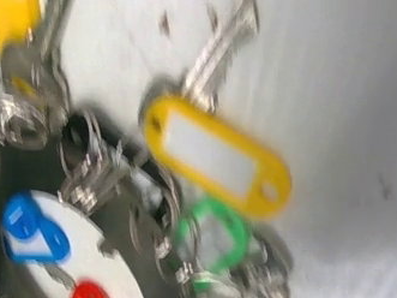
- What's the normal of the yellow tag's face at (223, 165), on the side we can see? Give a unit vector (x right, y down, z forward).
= x=-0.55, y=0.37, z=-0.74
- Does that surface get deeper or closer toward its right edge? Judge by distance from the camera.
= Closer.
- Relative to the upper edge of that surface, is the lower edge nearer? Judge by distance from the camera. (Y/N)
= N
